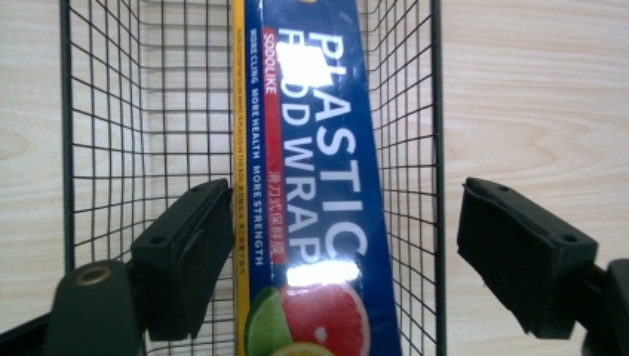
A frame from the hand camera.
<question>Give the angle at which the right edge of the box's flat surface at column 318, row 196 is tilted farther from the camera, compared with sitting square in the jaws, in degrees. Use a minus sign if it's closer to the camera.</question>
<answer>11</answer>
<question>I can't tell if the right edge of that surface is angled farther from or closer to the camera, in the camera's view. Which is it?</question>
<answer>Farther</answer>
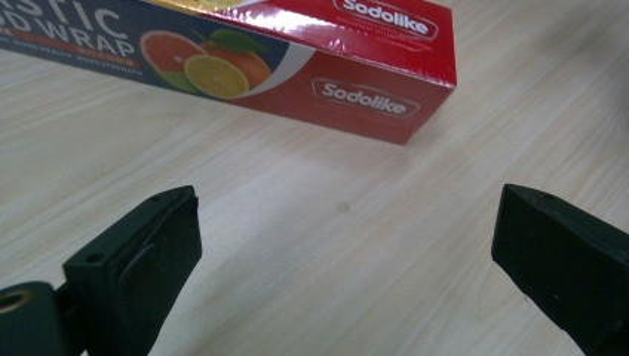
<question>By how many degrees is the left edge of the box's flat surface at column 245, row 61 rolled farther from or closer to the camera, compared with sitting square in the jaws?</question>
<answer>Farther by 8°</answer>
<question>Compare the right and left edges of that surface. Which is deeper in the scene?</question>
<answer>Left</answer>
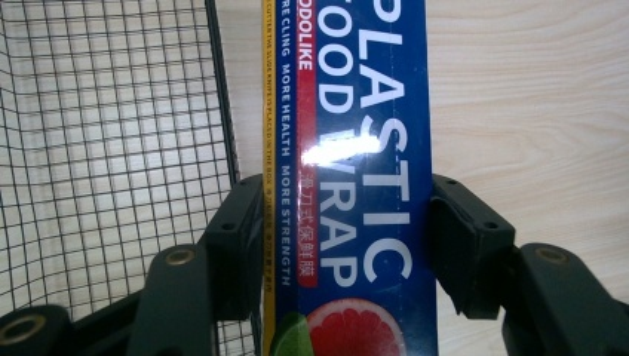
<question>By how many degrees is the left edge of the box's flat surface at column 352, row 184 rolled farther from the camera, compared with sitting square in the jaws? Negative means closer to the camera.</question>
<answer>-13</answer>
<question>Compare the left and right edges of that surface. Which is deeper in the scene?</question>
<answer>Right</answer>
